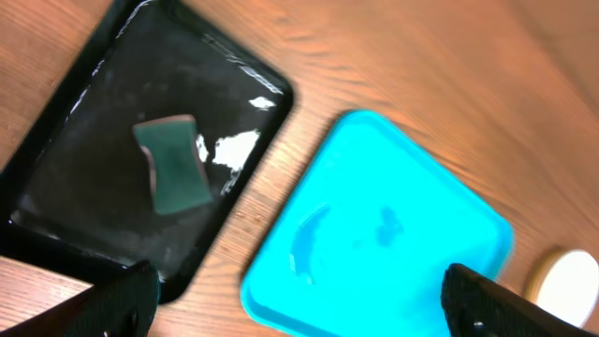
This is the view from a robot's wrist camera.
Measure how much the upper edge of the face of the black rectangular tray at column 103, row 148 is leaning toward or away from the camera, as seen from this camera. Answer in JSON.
{"direction": "toward", "degrees": 5}
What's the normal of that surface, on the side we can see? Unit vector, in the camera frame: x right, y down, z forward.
(0.36, 0.13, -0.92)
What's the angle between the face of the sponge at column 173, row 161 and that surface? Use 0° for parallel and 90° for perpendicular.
7°
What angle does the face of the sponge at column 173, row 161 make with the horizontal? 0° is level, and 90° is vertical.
7°
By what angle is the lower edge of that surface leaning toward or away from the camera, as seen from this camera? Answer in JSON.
{"direction": "away", "degrees": 4}
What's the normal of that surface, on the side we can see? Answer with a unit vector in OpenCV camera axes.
(0.24, 0.10, -0.96)
